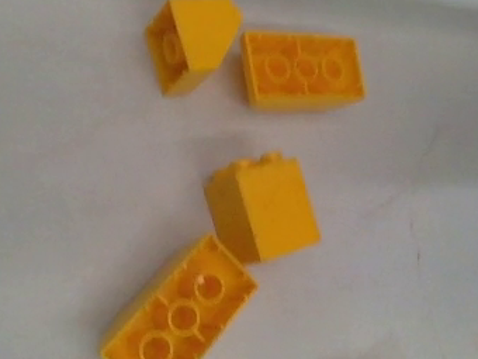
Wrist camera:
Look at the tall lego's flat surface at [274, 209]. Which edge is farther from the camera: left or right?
The right edge
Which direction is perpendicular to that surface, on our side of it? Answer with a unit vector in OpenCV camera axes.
x=0.45, y=-0.22, z=-0.86
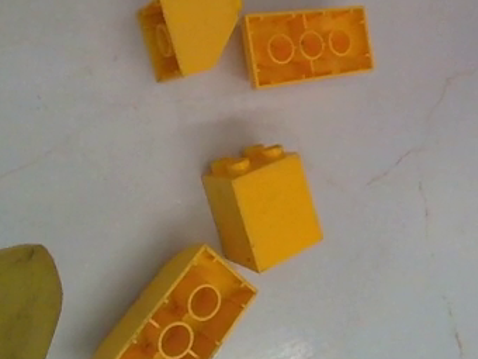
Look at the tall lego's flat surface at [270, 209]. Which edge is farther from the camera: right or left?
The right edge
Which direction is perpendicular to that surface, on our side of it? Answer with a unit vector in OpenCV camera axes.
x=0.41, y=0.04, z=-0.91
